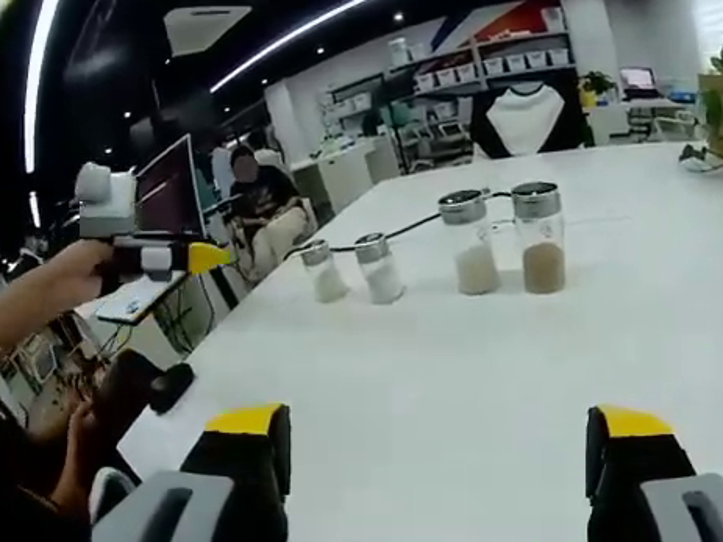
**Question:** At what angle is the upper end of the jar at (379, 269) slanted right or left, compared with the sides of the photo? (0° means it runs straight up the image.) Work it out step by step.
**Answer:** Ends: upper (367, 235); lower (391, 302)
Result: Left by 20°.

